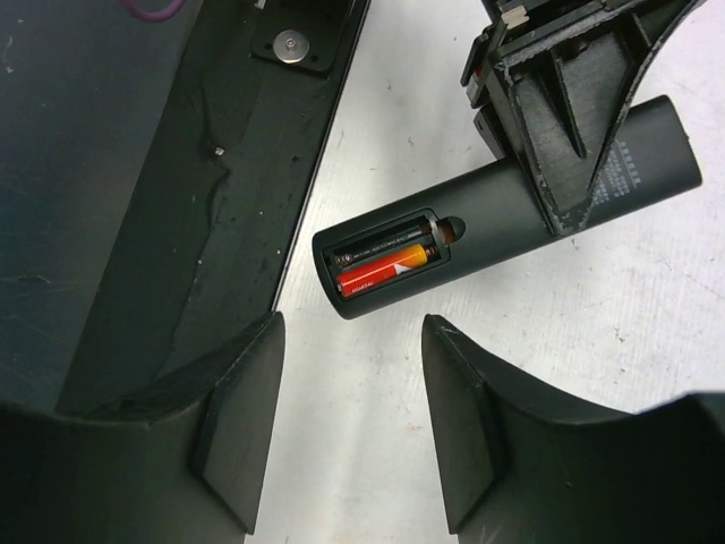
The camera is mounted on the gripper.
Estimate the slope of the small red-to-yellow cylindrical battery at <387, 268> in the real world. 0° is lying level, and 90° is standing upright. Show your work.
Ends: right <436, 247>; left <338, 289>
Axis, left to right (right, down, forward): [0.92, -0.39, 0.00]
Up: [0.04, -0.14, -0.99]
Result: 5°

